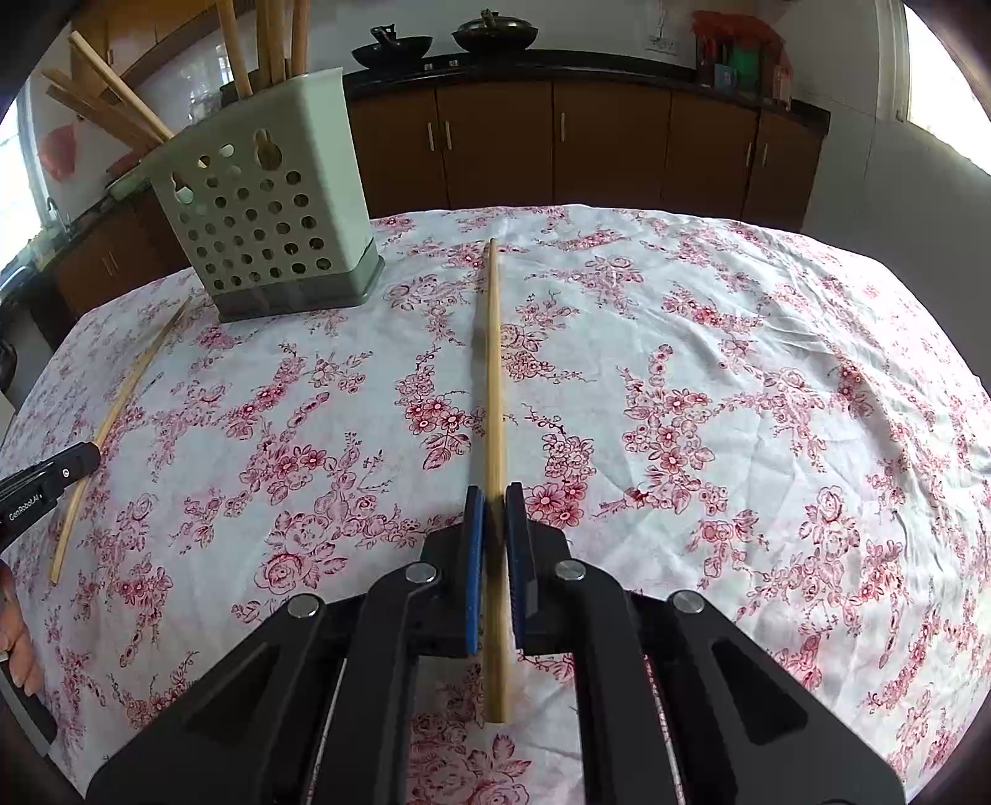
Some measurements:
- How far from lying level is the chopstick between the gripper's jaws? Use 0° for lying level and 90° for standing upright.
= 1°.
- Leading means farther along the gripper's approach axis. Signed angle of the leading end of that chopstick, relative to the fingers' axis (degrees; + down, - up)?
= -35
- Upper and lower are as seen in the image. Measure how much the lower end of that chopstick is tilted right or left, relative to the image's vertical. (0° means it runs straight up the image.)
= 1° right.
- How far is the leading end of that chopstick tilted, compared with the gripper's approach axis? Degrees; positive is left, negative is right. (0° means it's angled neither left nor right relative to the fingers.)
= 1
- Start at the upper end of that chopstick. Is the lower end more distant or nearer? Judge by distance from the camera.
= Nearer.
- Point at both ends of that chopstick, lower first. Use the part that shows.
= 498,722 and 492,238
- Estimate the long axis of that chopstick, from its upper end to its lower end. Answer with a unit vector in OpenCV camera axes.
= x=0.01, y=0.77, z=-0.64
